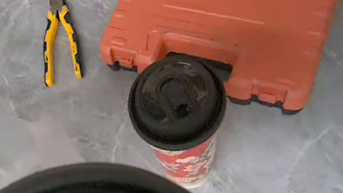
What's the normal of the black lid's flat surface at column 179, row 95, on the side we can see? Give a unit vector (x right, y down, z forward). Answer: x=-0.14, y=-0.48, z=-0.87
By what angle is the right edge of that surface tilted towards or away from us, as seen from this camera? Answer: towards us by 8 degrees
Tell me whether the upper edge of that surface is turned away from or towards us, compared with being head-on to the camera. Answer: away from us
